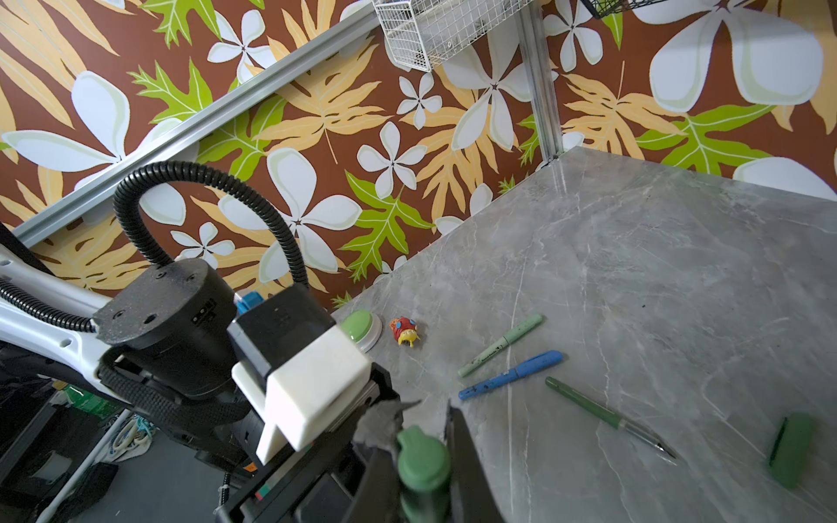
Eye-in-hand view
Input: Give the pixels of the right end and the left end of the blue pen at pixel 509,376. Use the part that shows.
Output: 561,353 and 459,398
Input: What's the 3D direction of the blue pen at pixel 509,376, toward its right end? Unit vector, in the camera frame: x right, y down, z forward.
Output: (0.88, -0.44, -0.17)
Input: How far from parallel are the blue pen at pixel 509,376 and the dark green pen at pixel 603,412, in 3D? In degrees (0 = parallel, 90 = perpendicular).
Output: 55 degrees
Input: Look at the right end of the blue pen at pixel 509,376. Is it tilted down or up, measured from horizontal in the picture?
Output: Up
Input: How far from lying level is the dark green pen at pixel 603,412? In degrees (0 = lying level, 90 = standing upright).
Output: 1 degree
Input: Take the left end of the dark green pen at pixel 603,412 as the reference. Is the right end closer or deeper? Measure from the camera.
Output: Closer
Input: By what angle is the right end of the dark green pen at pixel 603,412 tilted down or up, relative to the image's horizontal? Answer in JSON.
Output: {"direction": "down", "degrees": 30}
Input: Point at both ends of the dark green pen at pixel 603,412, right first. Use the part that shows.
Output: 676,454 and 545,379
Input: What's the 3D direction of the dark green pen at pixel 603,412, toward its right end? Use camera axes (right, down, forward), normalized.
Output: (0.62, 0.23, -0.75)
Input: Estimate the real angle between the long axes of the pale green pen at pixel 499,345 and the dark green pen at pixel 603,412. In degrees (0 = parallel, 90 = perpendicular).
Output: 68 degrees
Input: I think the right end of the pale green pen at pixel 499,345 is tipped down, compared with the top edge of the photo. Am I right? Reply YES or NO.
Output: NO
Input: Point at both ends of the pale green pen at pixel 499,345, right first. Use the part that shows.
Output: 541,314 and 459,375
